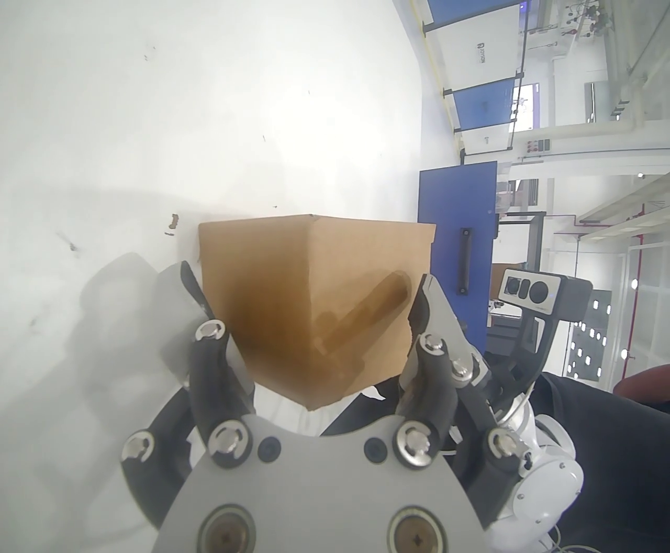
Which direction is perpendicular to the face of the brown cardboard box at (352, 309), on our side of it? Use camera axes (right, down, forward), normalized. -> (0.64, 0.13, -0.76)
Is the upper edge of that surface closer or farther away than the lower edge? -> Closer.
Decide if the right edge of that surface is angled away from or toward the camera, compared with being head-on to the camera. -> Away from the camera.
